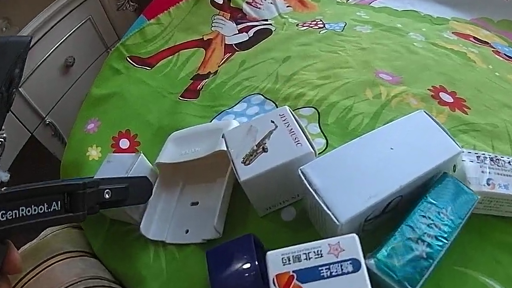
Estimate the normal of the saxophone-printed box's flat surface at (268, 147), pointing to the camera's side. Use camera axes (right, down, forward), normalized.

(-0.24, -0.63, -0.73)

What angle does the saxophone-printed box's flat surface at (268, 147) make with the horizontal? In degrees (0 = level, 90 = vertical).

3°.

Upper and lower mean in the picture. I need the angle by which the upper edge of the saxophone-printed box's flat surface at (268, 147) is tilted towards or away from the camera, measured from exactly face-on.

Away by 40°.

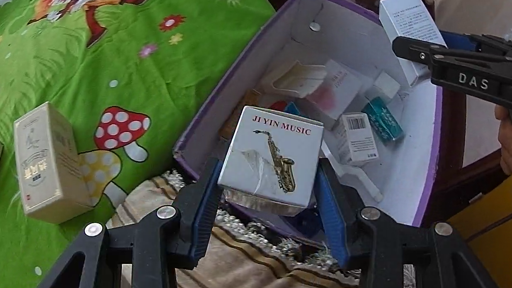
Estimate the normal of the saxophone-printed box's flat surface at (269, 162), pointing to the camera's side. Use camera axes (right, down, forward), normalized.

(0.05, -0.32, -0.95)

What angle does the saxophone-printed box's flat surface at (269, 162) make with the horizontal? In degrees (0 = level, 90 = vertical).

2°.

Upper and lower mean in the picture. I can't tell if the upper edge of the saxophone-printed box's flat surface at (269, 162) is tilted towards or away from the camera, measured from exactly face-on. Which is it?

Away.

